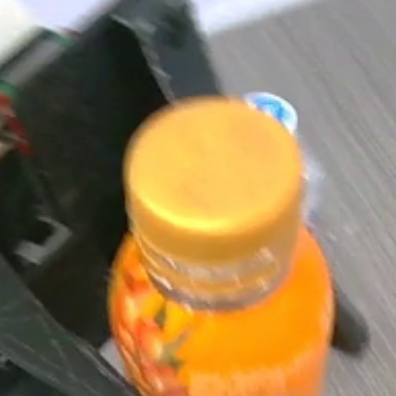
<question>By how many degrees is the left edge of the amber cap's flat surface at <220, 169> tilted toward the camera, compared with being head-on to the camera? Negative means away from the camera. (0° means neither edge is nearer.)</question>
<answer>2</answer>
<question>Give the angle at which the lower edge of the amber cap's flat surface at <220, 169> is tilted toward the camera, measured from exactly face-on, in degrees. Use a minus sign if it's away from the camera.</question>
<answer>39</answer>
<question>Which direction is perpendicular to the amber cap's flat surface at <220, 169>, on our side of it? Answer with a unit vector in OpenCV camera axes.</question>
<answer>x=0.00, y=-0.60, z=-0.80</answer>
